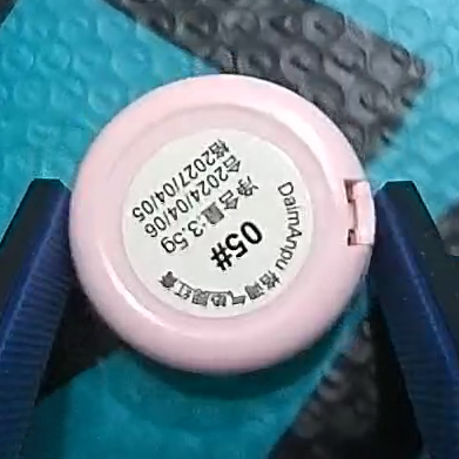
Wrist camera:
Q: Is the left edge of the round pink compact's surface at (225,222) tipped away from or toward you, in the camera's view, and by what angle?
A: 5° away
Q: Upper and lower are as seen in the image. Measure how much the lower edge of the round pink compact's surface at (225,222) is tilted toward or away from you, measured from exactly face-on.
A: 4° toward
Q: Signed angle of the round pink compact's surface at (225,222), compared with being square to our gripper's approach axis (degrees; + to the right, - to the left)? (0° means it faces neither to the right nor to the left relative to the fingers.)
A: -7
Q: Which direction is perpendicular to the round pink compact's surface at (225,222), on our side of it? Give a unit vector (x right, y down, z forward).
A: (-0.09, -0.07, -0.99)
